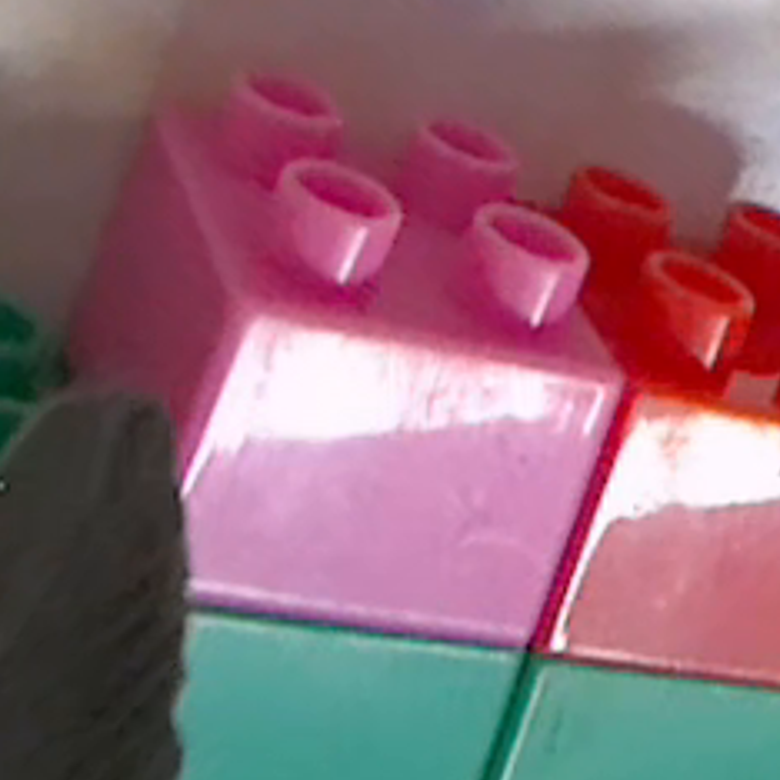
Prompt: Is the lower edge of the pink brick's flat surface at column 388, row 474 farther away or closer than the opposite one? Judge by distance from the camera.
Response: farther away

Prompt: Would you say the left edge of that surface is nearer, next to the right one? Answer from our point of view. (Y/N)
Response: Y

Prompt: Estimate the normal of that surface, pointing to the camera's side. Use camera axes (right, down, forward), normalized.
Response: (0.31, 0.46, -0.83)

